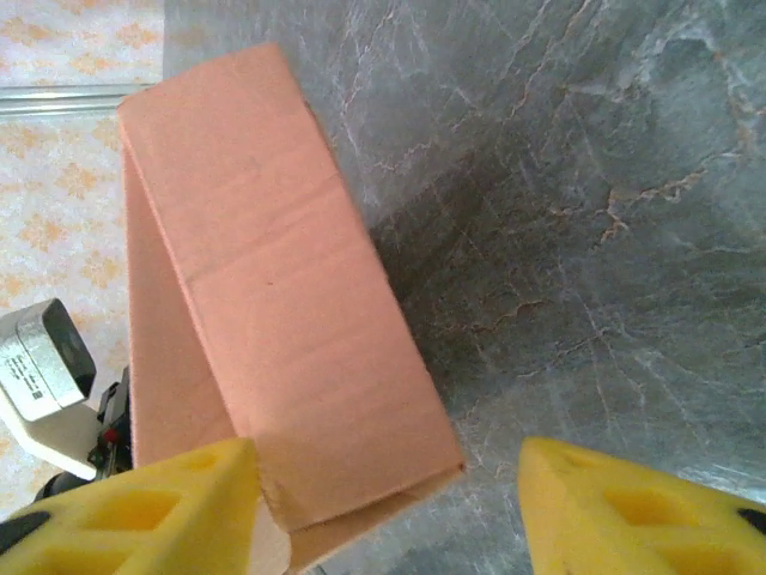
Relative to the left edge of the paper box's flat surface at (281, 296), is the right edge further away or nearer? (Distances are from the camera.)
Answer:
Nearer
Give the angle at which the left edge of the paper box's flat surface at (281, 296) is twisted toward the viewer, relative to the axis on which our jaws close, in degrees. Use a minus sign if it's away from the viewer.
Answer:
-5
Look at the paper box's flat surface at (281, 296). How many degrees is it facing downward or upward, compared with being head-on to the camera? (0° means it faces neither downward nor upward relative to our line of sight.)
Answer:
Upward by 9 degrees
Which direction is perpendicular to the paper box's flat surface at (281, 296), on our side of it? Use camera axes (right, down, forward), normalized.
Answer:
x=-0.10, y=-0.16, z=-0.98
